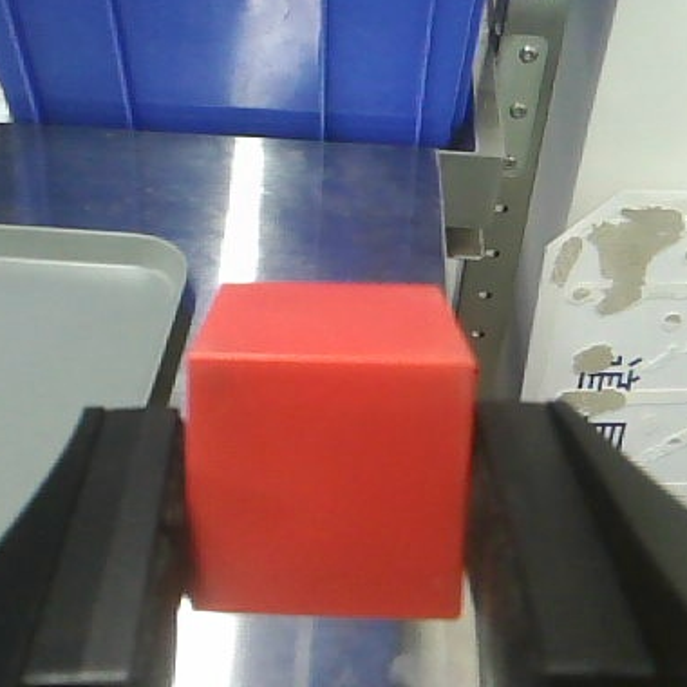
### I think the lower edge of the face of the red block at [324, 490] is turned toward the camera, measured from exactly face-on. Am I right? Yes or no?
No

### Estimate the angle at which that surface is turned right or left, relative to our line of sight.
Right by 1°

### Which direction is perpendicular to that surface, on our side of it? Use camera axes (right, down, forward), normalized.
x=0.03, y=0.37, z=-0.93

